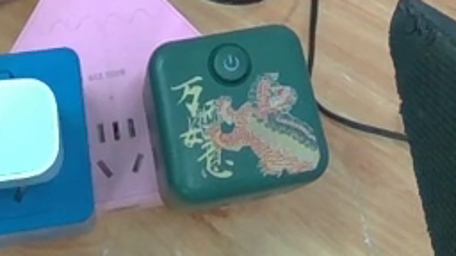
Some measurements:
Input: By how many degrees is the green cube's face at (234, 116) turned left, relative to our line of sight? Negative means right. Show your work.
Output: Normal (right, down, forward): (0.14, -0.17, -0.98)
Result: -8
